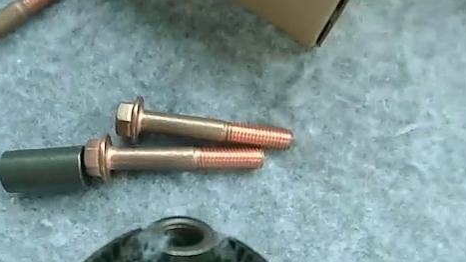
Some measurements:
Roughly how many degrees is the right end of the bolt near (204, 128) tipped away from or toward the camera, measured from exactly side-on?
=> 1 degree away from the camera.
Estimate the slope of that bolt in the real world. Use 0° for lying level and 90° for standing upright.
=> 5 degrees.
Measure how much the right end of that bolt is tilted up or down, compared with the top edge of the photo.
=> 8 degrees down.
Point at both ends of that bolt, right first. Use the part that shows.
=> (292, 141) and (116, 116)
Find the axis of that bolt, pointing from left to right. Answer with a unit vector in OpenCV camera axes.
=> x=0.99, y=0.14, z=0.09
